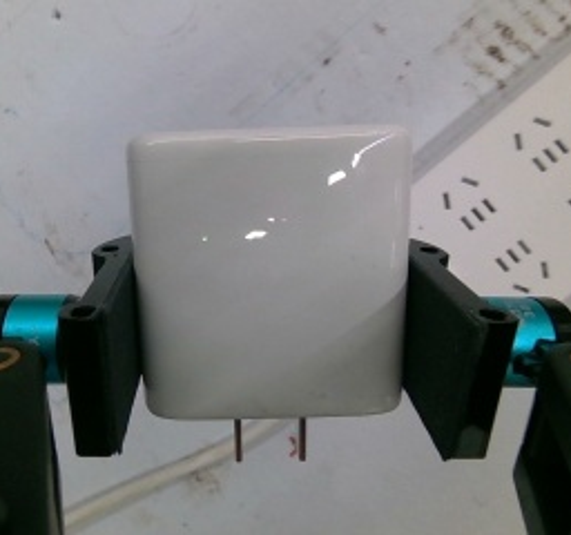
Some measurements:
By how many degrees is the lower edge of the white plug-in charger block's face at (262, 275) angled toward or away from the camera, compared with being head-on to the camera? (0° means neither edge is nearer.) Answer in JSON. {"direction": "away", "degrees": 13}
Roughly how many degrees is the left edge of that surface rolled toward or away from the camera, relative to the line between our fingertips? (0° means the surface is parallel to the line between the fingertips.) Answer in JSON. {"direction": "away", "degrees": 2}
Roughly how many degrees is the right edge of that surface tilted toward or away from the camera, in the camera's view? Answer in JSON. {"direction": "away", "degrees": 3}
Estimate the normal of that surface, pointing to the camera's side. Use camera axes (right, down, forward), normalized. [0.10, 0.21, -0.97]
